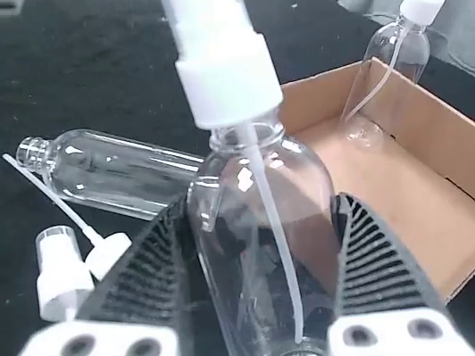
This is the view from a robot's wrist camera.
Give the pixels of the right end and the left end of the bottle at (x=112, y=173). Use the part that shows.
(x=194, y=192) and (x=16, y=152)

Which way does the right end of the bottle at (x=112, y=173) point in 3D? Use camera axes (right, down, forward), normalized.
(0.97, 0.23, -0.06)

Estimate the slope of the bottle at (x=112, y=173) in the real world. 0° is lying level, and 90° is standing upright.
1°.

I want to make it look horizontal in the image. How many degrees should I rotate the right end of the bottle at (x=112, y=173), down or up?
Turn it 13° up.

